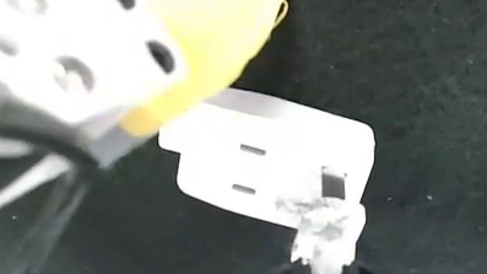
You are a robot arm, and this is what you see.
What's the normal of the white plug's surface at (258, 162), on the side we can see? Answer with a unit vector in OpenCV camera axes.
(-0.36, 0.37, -0.86)
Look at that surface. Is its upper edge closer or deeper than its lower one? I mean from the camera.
closer
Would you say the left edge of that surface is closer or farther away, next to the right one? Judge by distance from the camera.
farther away
